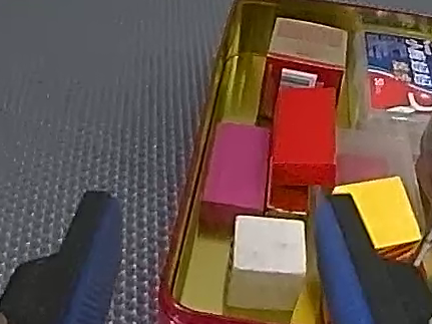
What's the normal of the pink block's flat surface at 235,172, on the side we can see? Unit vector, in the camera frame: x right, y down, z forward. (0.07, -0.69, -0.72)
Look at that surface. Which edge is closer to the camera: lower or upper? The lower edge.
